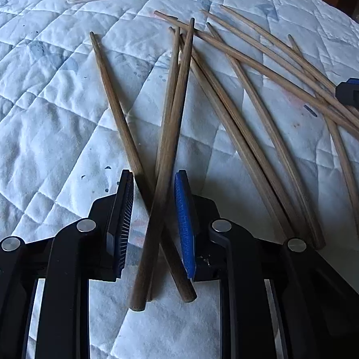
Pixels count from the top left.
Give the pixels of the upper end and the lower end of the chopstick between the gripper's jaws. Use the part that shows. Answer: (192, 18) and (136, 311)
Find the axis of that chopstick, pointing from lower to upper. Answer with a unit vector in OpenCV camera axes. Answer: x=0.13, y=-0.88, z=0.46
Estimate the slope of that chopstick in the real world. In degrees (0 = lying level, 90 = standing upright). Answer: 1°.
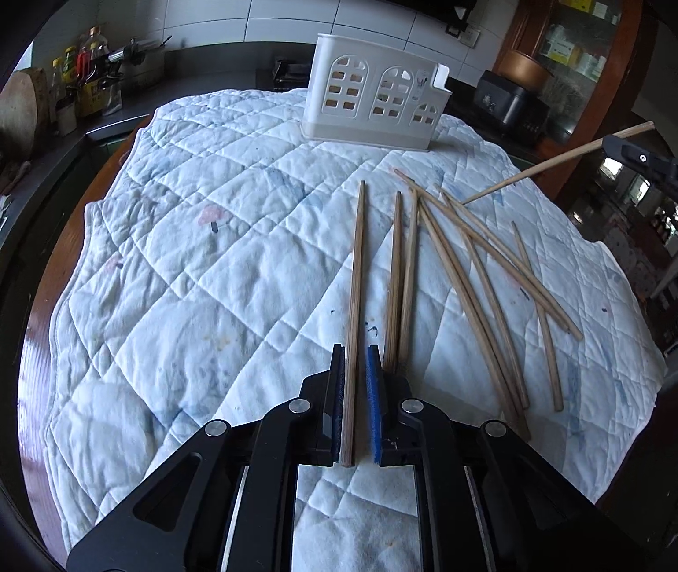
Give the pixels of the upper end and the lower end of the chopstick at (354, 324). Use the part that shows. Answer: (361, 180) and (346, 466)
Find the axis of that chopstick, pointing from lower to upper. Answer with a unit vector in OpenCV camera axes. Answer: x=0.08, y=-0.75, z=0.65
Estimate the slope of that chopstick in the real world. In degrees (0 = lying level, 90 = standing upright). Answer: 3°.
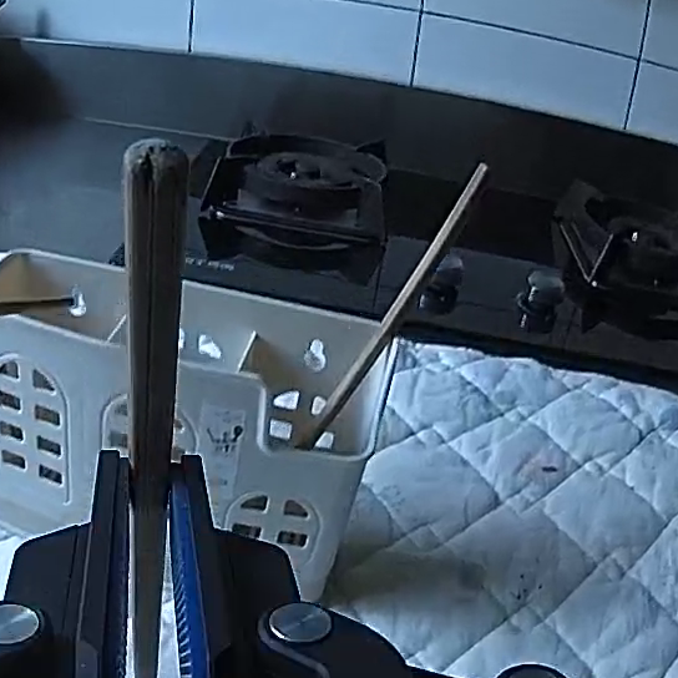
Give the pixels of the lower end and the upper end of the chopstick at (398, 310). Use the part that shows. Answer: (301, 451) and (487, 165)
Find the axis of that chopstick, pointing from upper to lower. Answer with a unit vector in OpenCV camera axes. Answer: x=-0.55, y=0.82, z=0.15
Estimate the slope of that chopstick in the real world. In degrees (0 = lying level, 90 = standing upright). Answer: 59°.
